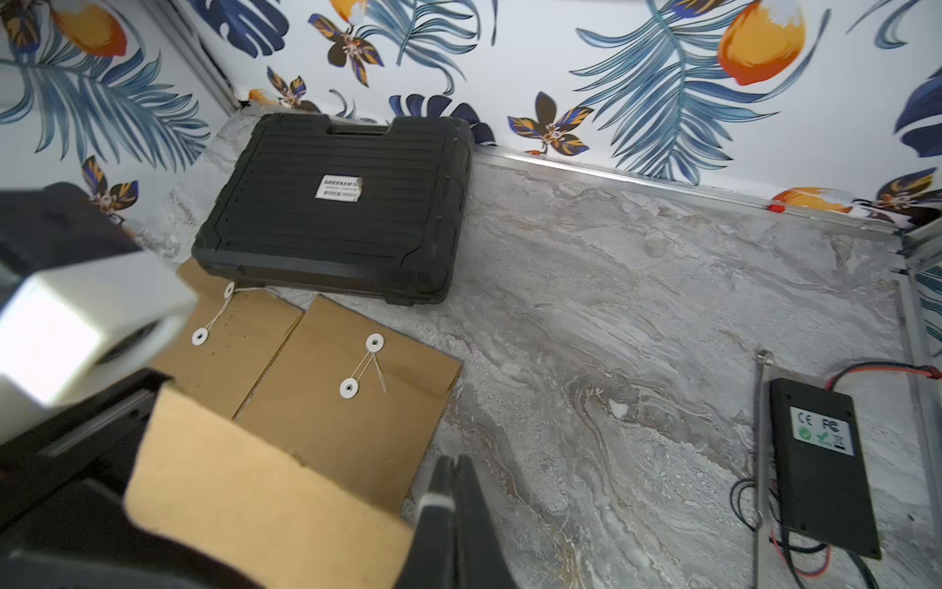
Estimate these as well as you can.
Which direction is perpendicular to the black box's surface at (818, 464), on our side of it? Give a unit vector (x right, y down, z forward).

[-0.03, -0.41, -0.91]

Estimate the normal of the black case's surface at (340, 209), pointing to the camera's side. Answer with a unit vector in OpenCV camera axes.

[-0.05, -0.41, -0.91]

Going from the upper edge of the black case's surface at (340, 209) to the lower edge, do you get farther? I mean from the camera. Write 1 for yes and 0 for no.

0

